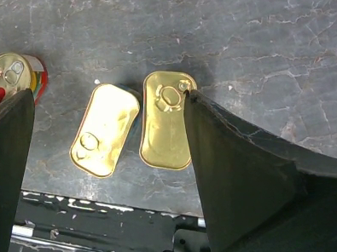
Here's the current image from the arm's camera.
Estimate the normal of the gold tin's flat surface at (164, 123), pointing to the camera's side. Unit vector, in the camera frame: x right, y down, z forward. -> [-0.11, 0.15, -0.98]
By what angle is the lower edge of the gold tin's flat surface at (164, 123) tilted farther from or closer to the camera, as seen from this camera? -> farther by 8°
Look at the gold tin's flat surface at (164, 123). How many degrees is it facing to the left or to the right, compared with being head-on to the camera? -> left by 7°
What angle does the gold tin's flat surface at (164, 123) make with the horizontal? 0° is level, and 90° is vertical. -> 1°
